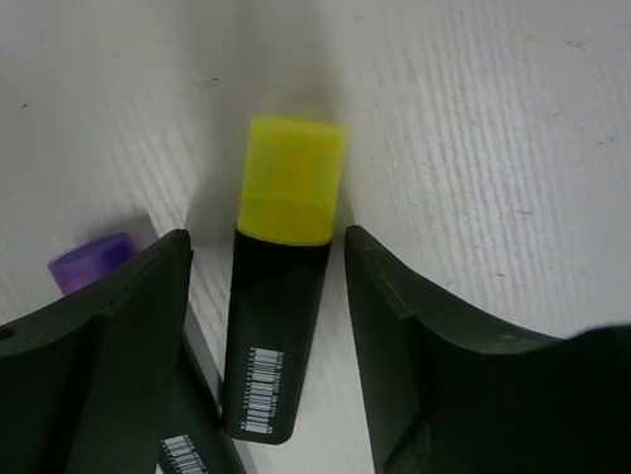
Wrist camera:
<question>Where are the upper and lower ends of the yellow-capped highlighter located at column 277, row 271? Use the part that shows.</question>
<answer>column 300, row 119 and column 253, row 441</answer>
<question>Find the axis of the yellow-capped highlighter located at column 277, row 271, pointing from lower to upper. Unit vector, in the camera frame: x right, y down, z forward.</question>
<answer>x=0.15, y=-0.92, z=-0.37</answer>
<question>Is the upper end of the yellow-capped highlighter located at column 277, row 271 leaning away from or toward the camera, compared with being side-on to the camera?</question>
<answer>Toward.</answer>
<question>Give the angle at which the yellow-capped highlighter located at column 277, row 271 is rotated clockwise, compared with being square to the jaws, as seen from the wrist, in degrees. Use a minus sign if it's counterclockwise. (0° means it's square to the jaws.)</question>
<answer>10</answer>
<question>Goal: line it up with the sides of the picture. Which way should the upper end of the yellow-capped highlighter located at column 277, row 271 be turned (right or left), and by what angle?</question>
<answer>Turn it left by 8°.</answer>
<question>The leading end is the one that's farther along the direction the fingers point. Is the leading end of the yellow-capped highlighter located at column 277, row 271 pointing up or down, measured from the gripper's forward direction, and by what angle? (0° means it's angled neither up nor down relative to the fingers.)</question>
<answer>Up by 55°.</answer>
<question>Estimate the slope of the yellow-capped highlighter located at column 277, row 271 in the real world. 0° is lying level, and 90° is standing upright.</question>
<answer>1°.</answer>
